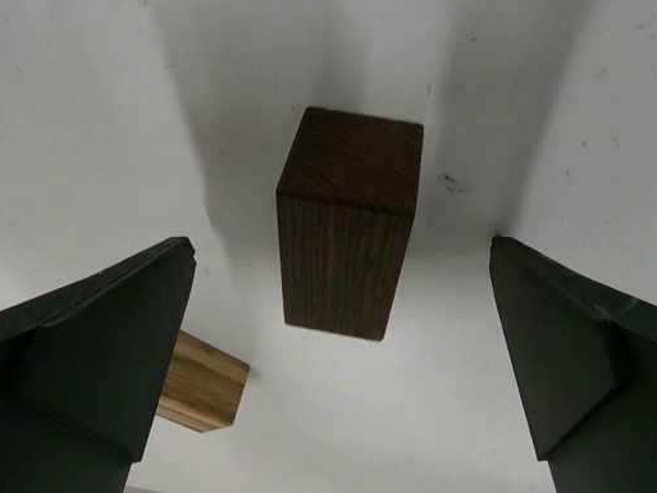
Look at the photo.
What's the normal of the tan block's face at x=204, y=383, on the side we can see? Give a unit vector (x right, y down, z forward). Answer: [0.62, -0.27, -0.73]
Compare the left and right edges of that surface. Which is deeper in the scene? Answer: right
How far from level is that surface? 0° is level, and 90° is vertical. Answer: 85 deg
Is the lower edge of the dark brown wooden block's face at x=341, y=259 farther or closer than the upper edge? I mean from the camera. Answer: farther
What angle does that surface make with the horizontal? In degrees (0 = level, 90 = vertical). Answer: 1 deg
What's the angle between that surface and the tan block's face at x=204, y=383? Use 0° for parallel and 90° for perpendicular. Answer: 85 deg
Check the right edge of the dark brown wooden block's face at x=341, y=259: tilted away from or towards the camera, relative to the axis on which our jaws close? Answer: towards
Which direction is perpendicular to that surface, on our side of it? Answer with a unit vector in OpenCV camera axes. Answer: [-0.20, 0.79, -0.58]
